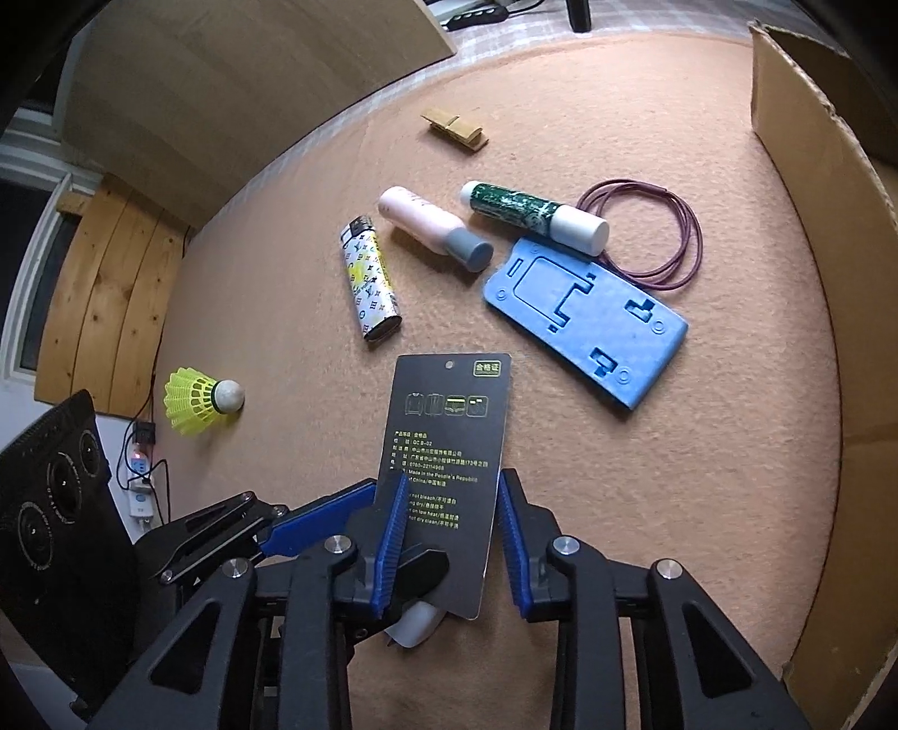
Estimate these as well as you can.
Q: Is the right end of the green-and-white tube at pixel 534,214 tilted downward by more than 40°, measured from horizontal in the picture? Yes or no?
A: no
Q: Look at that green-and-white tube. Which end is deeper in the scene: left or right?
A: the left end
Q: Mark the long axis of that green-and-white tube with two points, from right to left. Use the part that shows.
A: 605,244 and 460,191
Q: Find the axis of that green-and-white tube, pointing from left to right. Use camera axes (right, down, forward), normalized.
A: x=0.66, y=0.51, z=-0.54
